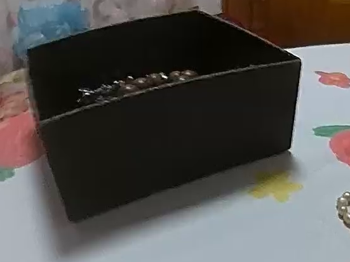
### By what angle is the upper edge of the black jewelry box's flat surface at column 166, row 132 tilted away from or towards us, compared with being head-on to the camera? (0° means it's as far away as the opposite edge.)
Towards us by 30°.

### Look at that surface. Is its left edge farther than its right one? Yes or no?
No.

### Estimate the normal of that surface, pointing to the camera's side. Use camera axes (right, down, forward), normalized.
[0.38, 0.46, -0.80]

